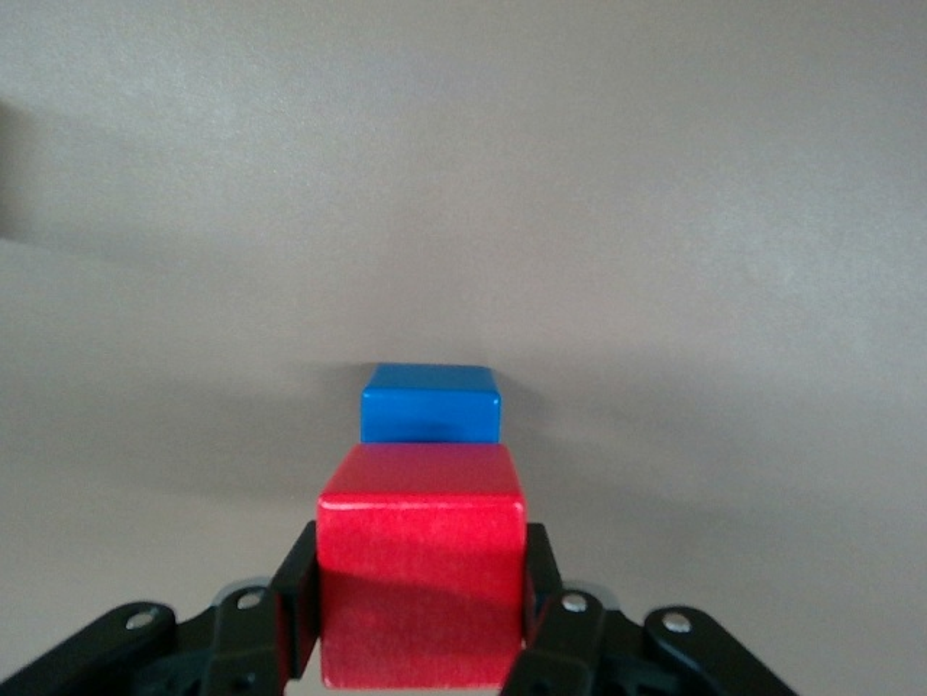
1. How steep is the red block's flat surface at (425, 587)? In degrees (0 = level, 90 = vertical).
8 degrees
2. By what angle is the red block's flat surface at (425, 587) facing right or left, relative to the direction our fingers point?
0 degrees
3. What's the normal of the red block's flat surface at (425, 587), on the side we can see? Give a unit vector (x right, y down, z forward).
[0.01, 0.04, -1.00]
